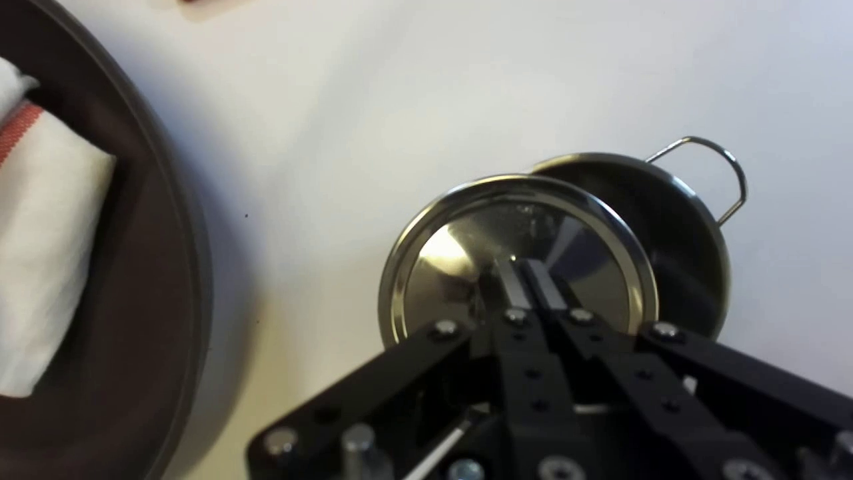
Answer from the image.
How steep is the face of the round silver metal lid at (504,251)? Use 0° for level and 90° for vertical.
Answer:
1 degree
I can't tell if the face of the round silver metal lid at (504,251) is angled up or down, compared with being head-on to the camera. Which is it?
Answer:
down
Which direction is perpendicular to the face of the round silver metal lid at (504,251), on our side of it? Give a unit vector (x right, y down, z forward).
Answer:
(-0.12, 0.12, -0.99)
